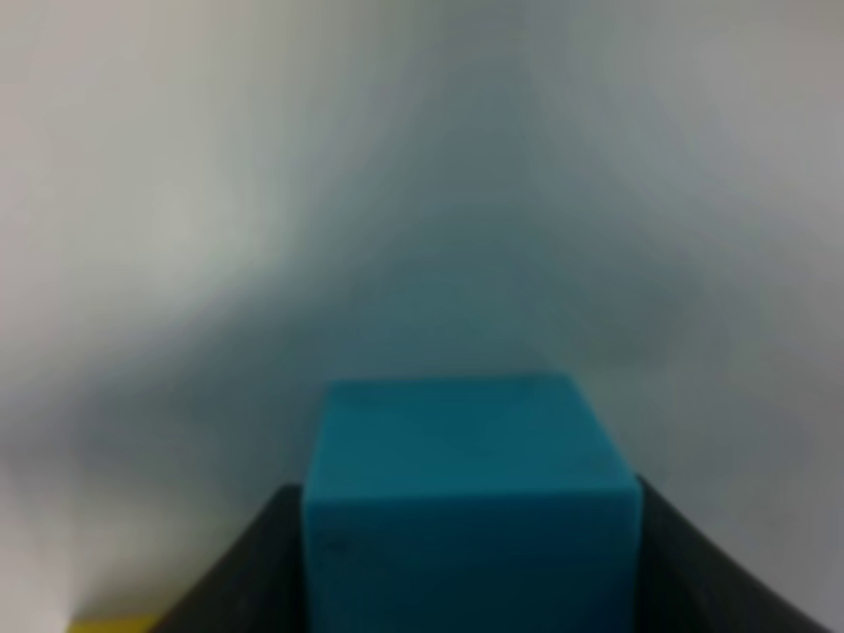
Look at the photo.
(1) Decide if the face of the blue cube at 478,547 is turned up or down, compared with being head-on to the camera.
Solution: Down
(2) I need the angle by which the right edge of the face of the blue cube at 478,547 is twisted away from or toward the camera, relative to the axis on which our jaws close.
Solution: Away by 4°
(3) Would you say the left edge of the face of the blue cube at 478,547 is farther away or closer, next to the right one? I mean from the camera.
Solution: Closer
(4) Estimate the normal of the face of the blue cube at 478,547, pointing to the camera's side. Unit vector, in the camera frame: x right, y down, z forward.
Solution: x=0.07, y=0.21, z=-0.97
